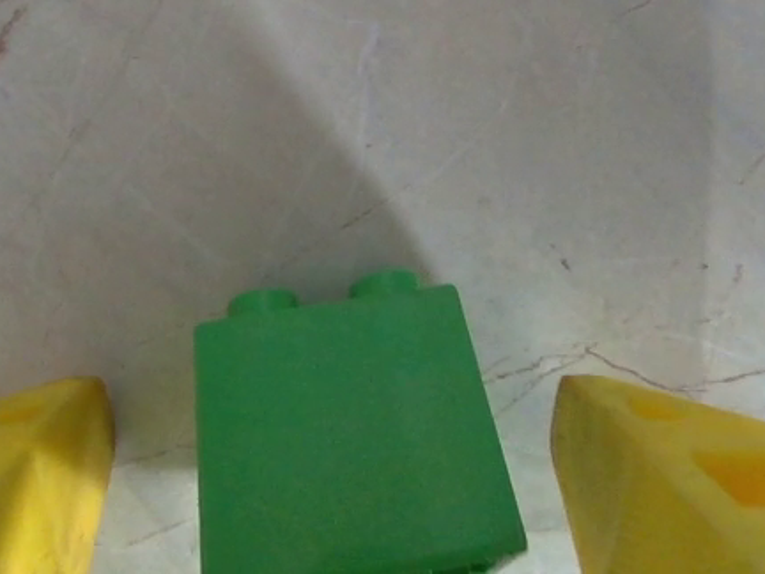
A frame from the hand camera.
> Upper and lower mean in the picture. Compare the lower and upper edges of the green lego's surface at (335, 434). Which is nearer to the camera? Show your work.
Normal (right, down, forward): x=-0.02, y=-0.46, z=-0.89
Result: lower
